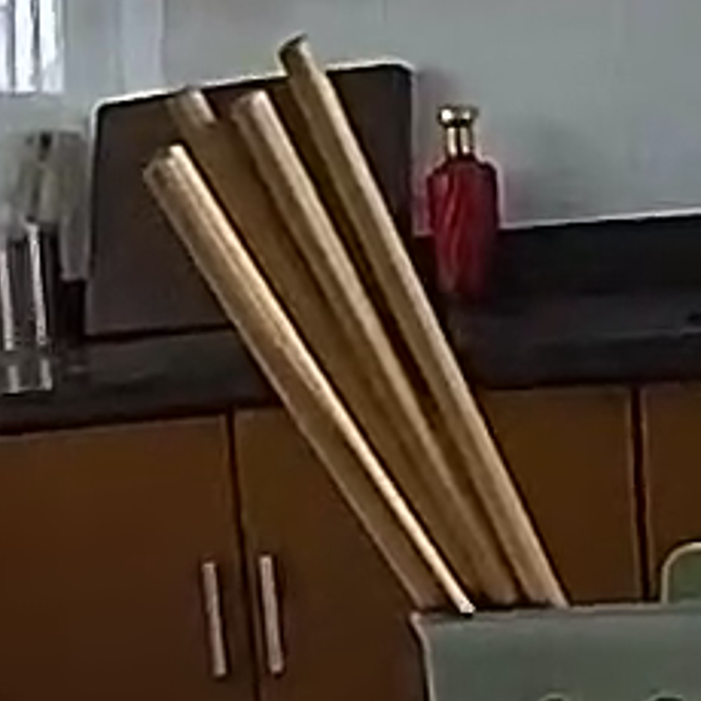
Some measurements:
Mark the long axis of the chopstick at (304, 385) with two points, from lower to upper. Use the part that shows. (453, 621) and (161, 149)
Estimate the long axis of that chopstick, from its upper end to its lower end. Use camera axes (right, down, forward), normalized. x=0.52, y=0.83, z=0.22
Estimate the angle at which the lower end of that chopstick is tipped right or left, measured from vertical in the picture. 32° right
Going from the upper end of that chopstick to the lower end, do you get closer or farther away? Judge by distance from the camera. farther away
